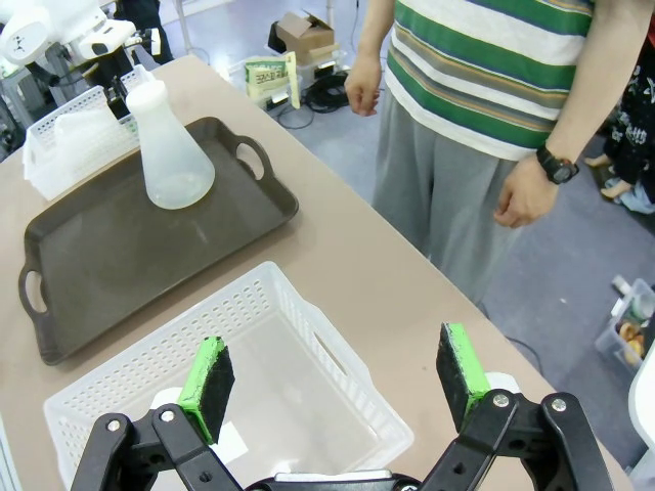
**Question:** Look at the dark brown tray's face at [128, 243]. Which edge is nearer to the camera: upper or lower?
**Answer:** the lower edge

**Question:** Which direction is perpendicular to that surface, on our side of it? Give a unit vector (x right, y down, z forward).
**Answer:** [-0.04, -0.57, -0.82]

